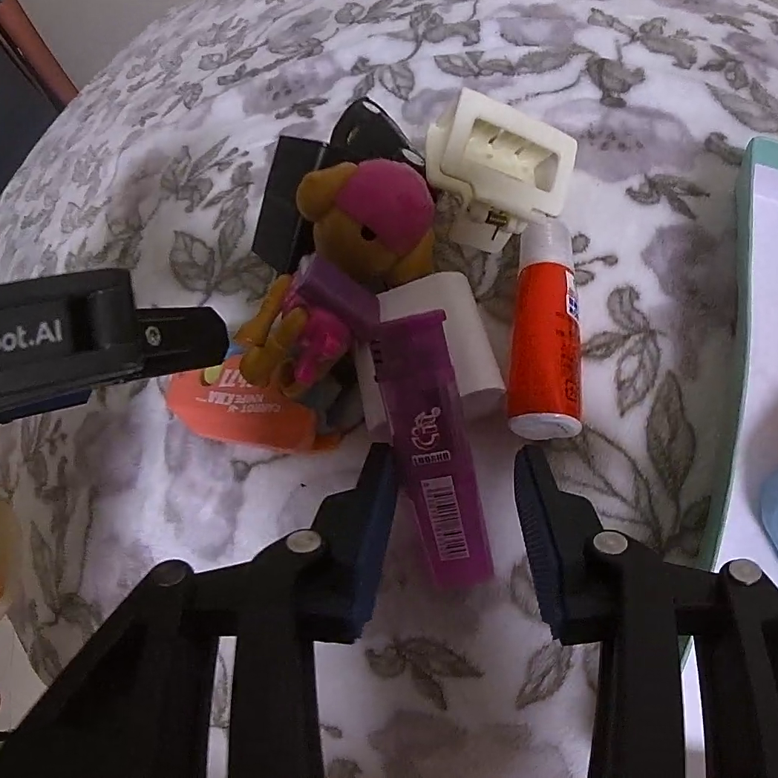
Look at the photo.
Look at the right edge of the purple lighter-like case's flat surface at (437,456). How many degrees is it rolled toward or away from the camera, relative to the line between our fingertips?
Toward by 2 degrees
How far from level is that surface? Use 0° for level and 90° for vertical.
32 degrees
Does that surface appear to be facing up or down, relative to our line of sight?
Down
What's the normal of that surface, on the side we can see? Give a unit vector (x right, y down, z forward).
x=-0.17, y=0.23, z=-0.96
